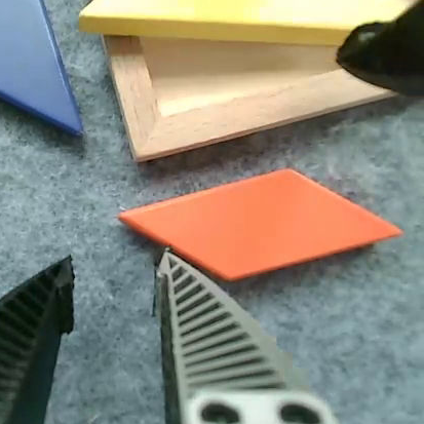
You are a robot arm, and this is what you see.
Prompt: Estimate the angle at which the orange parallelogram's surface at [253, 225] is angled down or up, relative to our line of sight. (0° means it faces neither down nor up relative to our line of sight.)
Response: 5° up

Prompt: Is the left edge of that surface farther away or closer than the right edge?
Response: closer

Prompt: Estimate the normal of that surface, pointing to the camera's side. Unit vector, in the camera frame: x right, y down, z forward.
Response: [0.22, -0.10, -0.97]

